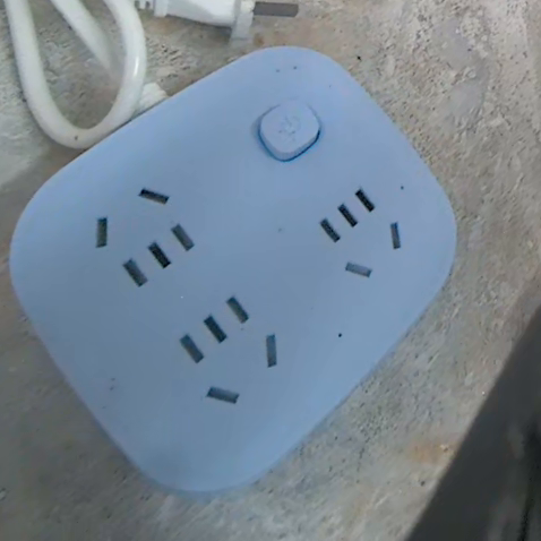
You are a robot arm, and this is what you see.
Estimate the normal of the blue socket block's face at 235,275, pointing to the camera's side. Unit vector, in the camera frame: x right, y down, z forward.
[0.04, -0.23, -0.97]
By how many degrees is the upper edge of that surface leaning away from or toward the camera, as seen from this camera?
Away by 13°.
